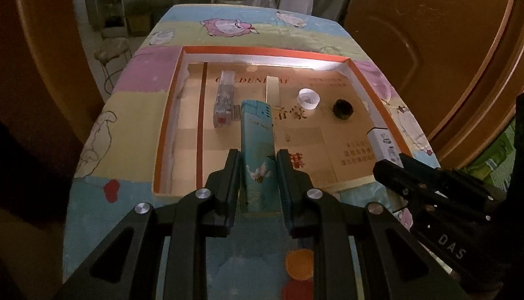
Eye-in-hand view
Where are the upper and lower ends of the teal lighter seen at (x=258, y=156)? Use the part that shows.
(x=255, y=99) and (x=261, y=212)

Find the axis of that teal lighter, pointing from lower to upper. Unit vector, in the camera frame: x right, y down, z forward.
(-0.06, -0.90, 0.44)

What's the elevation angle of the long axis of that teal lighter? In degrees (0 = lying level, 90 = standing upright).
5 degrees

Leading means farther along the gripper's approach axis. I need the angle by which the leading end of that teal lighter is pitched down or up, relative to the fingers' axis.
35 degrees up

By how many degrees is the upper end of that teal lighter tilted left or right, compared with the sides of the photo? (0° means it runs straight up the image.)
3 degrees left

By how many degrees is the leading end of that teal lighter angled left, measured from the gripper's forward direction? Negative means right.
3

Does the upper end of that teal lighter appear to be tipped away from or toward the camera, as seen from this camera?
away from the camera

